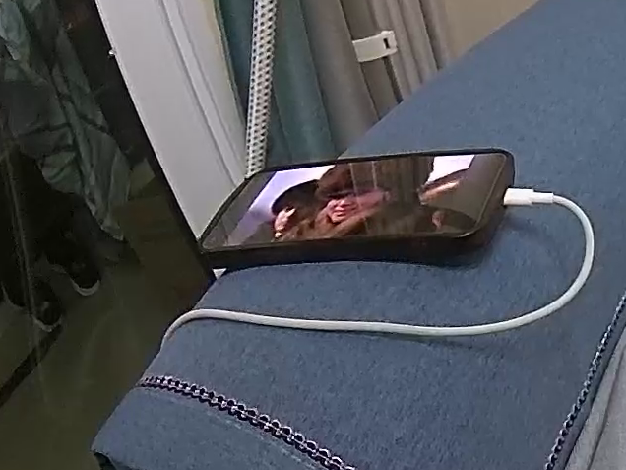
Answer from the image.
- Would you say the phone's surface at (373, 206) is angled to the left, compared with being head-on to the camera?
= Yes.
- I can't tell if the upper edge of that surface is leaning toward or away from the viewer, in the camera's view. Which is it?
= Away from the viewer.
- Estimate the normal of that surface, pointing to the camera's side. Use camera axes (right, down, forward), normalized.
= x=-0.32, y=-0.79, z=-0.52
